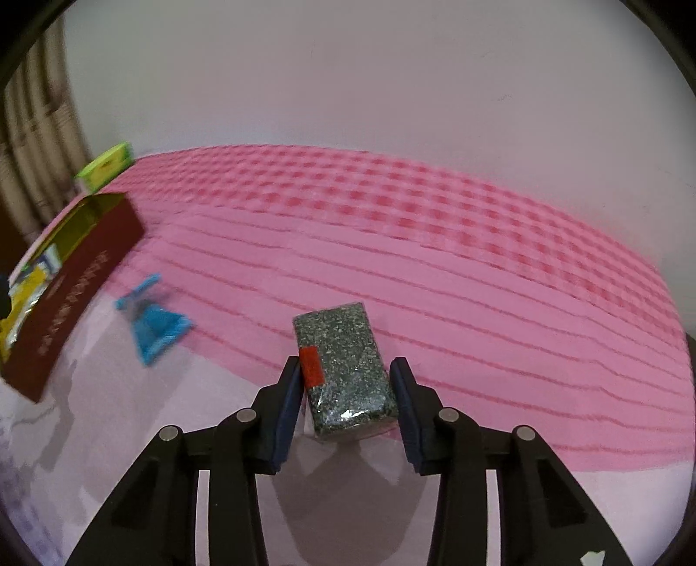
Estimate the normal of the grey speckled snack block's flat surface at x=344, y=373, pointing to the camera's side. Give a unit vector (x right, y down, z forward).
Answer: (-0.07, -0.66, -0.75)
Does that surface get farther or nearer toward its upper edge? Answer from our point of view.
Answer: farther
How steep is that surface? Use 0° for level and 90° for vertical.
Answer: 3°
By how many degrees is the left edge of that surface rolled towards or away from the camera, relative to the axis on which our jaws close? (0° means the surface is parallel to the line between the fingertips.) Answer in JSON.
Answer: {"direction": "away", "degrees": 4}
